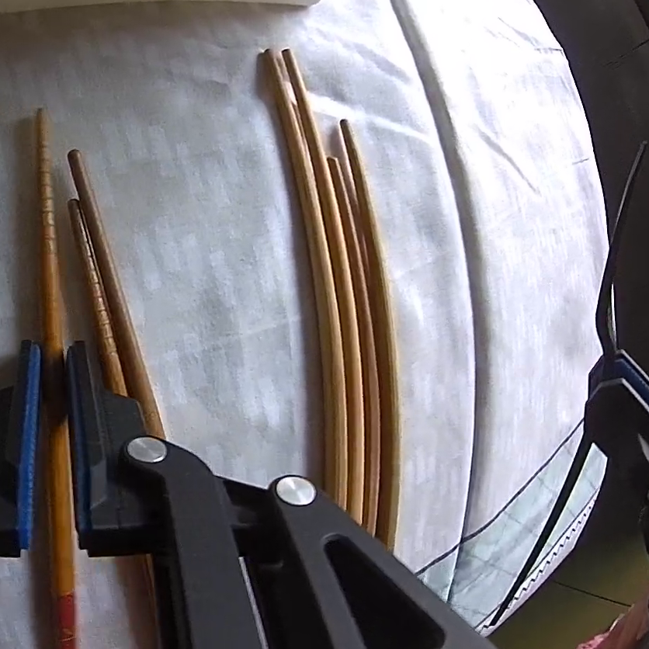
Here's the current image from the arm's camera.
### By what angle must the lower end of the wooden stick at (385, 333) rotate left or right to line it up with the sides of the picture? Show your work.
Ends: lower (382, 550); upper (343, 119)
Result: turn it left by 5 degrees

